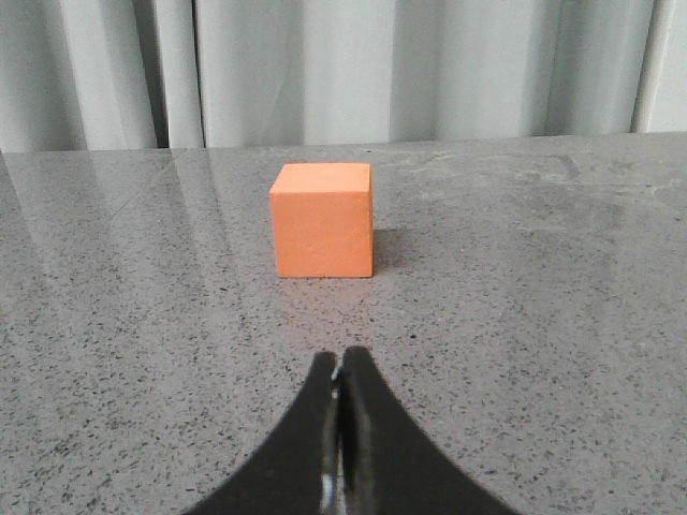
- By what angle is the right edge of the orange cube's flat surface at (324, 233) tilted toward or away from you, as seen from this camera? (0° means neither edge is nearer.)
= Toward me by 4°
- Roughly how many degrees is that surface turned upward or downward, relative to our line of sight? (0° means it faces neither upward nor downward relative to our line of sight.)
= Downward by 25°
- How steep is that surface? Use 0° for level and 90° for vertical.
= 90°
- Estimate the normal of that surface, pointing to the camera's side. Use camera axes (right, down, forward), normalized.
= [-0.04, 0.46, -0.89]
